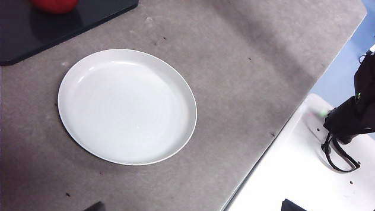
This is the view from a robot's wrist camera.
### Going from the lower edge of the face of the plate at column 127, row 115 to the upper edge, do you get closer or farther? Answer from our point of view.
farther

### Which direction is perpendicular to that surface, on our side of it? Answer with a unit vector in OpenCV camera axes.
(0.31, -0.52, -0.80)

